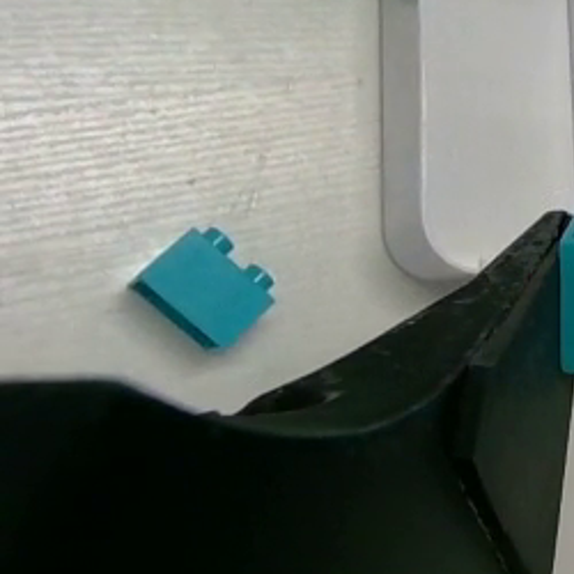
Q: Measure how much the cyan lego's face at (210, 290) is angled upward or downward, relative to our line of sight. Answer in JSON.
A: {"direction": "up", "degrees": 5}
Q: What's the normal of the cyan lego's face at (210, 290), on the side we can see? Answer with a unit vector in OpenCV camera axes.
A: x=0.17, y=-0.08, z=-0.98
